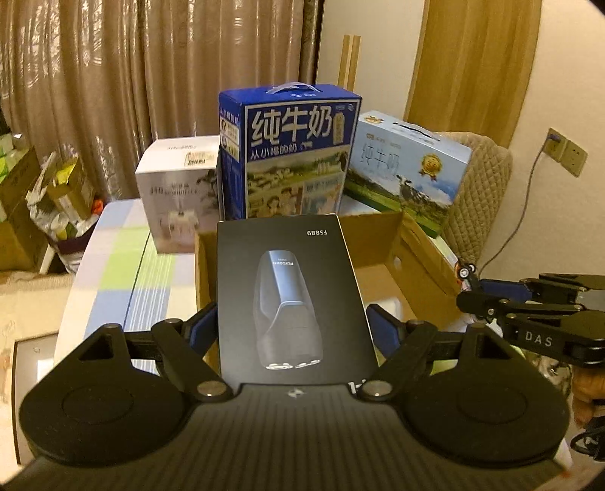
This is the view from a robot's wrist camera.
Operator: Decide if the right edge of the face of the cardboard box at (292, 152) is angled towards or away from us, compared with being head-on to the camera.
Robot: away
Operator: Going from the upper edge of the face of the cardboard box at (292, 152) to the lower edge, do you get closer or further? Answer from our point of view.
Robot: further
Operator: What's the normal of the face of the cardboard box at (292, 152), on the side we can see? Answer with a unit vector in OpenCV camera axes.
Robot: (0.56, 0.60, -0.58)
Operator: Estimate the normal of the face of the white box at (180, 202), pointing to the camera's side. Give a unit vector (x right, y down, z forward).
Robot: (0.16, 0.68, -0.71)
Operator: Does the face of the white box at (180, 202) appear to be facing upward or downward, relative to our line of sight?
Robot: down
